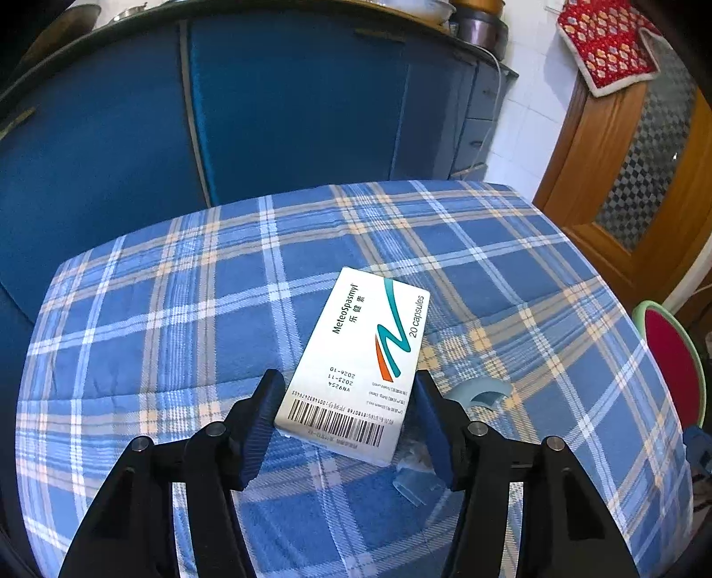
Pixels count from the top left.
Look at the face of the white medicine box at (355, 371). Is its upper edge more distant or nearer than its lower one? More distant.
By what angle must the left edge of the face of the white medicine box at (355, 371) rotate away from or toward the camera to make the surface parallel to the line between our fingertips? Turn it 1 degree away from the camera.
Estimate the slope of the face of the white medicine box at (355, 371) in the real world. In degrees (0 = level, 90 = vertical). 1 degree.
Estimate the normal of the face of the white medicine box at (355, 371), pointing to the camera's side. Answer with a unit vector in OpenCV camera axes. x=0.05, y=-0.65, z=-0.76
